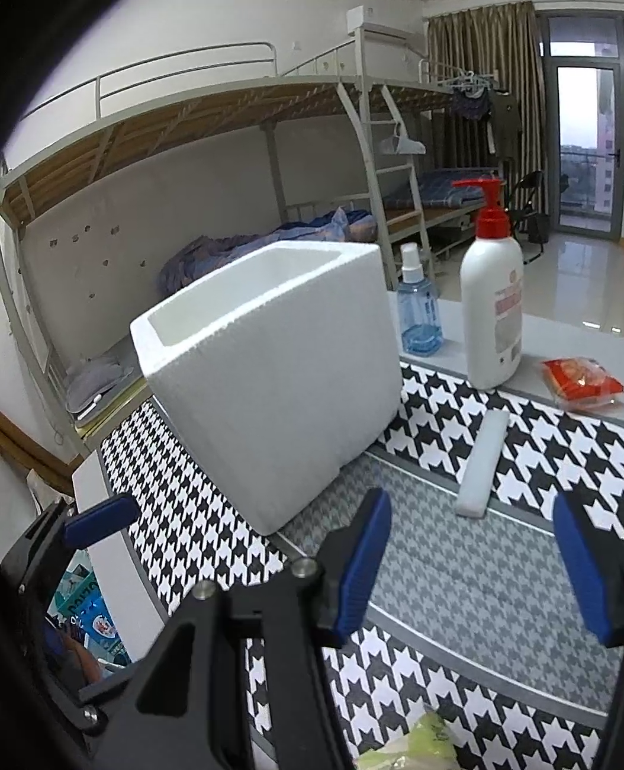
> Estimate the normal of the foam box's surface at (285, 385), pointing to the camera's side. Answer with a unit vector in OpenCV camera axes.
[0.54, 0.33, -0.77]
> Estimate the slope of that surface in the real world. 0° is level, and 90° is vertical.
89°
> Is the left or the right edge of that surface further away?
right
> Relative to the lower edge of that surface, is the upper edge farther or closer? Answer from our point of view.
closer
